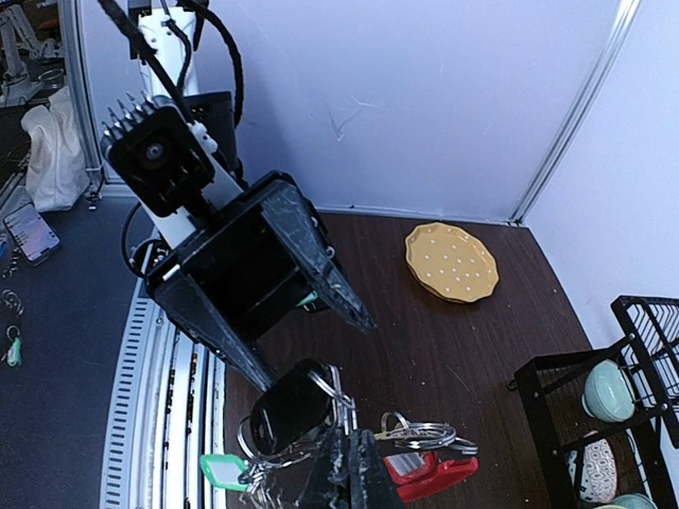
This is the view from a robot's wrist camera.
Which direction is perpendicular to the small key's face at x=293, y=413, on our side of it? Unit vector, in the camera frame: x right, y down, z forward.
[-0.61, -0.32, -0.72]
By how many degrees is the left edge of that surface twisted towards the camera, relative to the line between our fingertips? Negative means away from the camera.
-36
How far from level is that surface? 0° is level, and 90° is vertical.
51°.
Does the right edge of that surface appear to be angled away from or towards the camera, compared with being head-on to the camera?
Towards.
